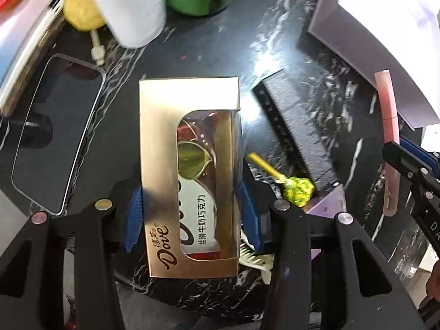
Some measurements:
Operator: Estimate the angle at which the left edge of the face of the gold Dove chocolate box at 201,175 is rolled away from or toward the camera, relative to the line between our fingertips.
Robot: toward by 3°
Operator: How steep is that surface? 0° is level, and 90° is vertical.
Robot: 5°
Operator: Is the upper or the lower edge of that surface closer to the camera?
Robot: upper
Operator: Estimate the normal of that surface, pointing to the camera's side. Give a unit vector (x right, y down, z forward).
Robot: x=0.19, y=0.17, z=-0.97
